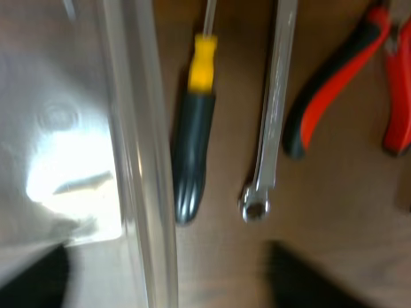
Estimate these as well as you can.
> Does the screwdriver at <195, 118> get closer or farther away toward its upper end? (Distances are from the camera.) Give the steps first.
Ends: upper <210, 0>; lower <182, 224>
Axis, lower to upper (right, down, forward): x=0.13, y=-0.94, z=-0.31
Result: Closer
